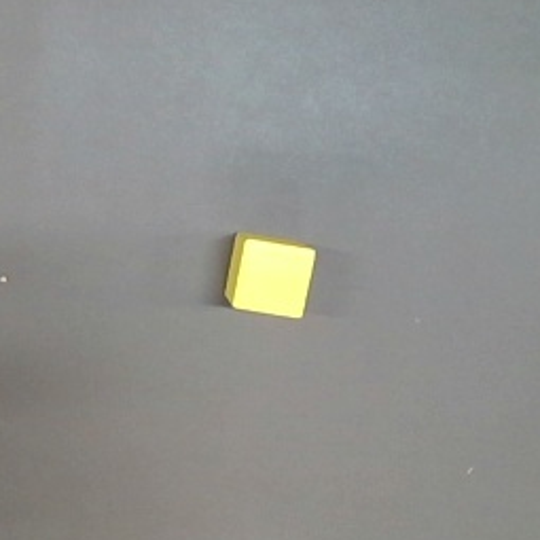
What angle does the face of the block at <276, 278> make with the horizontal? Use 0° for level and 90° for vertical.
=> 3°
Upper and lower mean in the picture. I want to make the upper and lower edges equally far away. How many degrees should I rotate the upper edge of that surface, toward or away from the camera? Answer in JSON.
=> {"turn": "away", "degrees": 8}
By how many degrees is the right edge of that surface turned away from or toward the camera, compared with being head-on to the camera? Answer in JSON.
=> {"direction": "away", "degrees": 7}
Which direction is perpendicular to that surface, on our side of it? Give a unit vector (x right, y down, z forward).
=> (0.12, 0.13, -0.98)
